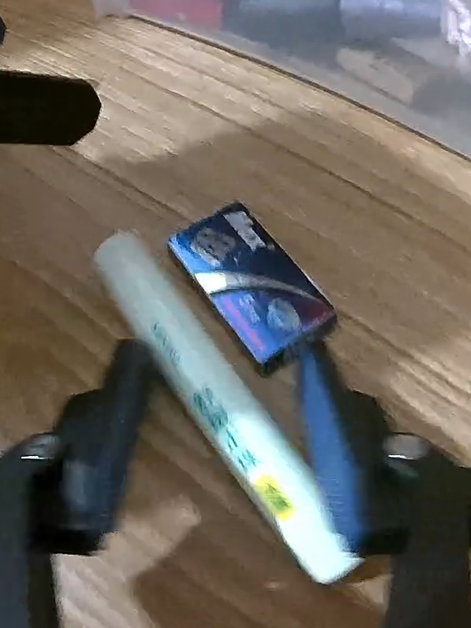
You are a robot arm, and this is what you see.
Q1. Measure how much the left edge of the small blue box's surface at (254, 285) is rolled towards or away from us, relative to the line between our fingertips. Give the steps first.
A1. Normal (right, down, forward): x=0.03, y=-0.44, z=-0.90
Line between the fingertips: x=1.00, y=0.00, z=0.04
Result: 0 deg

